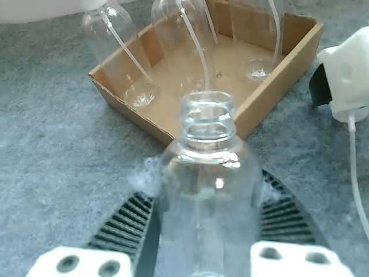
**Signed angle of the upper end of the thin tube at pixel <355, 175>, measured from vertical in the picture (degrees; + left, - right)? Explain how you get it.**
Ends: upper <348, 114>; lower <362, 239>
Result: 6

